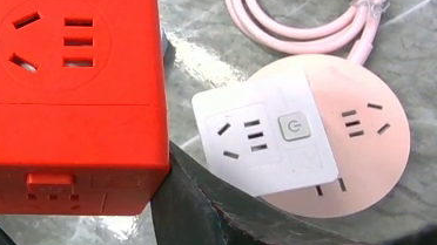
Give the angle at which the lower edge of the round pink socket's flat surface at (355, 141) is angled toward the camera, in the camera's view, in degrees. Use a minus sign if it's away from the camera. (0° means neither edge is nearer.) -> 6
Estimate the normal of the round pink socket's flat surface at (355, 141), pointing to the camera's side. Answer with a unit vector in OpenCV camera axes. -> [-0.10, -0.14, -0.99]
